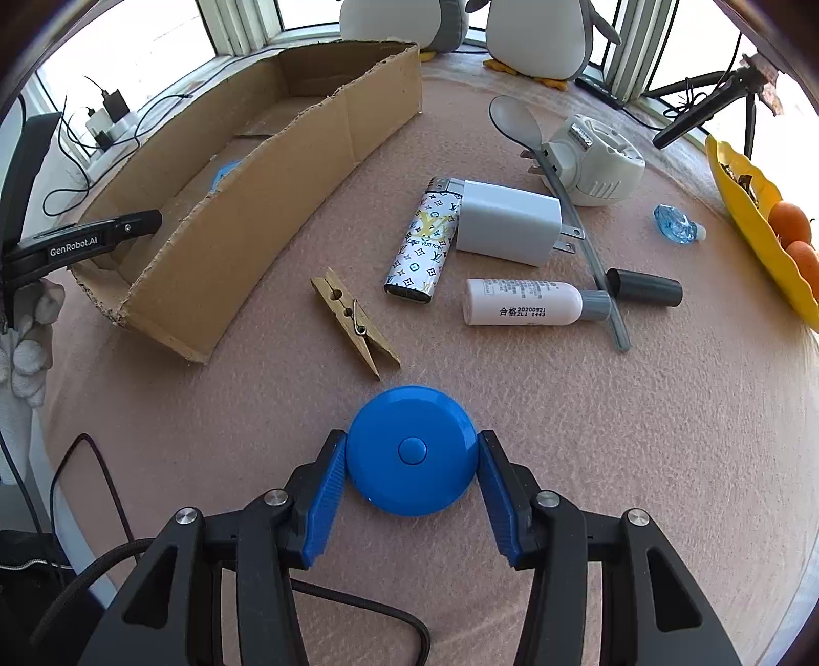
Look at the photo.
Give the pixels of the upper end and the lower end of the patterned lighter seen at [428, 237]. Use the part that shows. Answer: [451, 176] and [406, 299]
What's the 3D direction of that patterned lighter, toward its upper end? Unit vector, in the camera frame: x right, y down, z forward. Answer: x=0.29, y=-0.89, z=0.35
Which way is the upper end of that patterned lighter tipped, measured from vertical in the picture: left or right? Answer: Right.
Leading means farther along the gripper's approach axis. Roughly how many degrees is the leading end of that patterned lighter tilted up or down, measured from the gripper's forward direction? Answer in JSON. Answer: {"direction": "up", "degrees": 58}
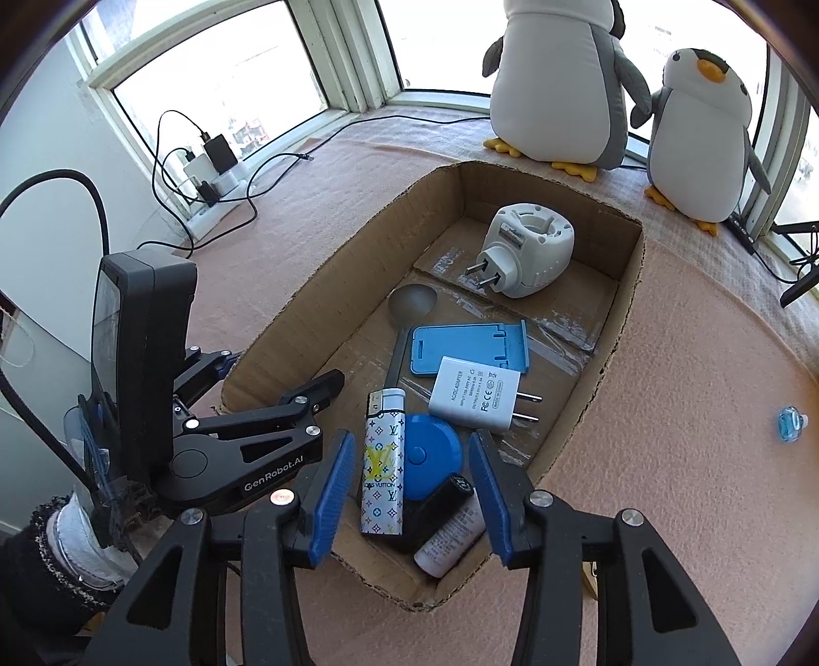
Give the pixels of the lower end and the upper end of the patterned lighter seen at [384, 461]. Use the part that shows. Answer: [381, 534] and [388, 388]
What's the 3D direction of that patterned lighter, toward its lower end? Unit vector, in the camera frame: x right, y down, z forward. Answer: x=-0.03, y=0.87, z=-0.49
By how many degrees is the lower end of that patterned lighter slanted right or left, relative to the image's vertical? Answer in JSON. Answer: {"direction": "left", "degrees": 3}
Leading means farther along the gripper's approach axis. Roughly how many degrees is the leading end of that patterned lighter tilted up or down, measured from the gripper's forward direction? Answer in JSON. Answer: {"direction": "up", "degrees": 50}
